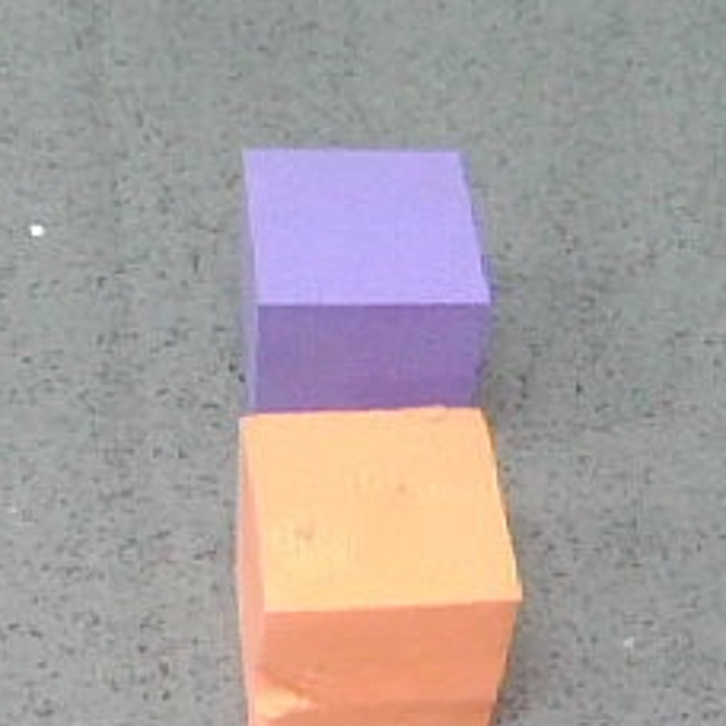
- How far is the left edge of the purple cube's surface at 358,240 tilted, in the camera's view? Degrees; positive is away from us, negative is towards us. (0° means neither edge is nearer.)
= -6
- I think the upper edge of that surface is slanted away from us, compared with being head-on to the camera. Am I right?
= yes
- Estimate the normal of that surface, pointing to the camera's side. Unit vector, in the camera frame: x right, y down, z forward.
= [0.07, -0.71, -0.70]
